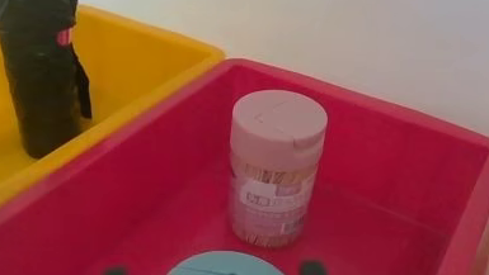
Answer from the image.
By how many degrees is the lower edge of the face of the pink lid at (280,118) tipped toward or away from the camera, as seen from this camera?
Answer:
55° toward the camera
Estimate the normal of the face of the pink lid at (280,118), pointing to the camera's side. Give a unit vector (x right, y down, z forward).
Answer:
[0.04, -0.79, -0.61]
